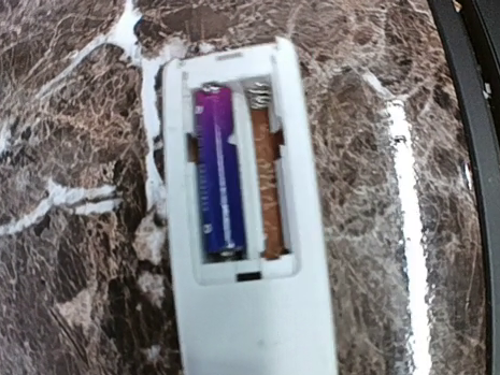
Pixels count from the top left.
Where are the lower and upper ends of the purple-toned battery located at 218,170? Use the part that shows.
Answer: 226,256 and 211,84
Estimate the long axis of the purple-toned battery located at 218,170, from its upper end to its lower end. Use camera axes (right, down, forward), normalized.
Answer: (0.11, 0.95, -0.28)
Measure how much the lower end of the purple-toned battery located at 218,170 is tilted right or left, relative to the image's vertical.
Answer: 5° right
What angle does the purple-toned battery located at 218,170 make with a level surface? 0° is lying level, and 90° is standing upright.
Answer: 1°
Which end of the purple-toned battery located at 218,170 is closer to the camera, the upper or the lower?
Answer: the lower end
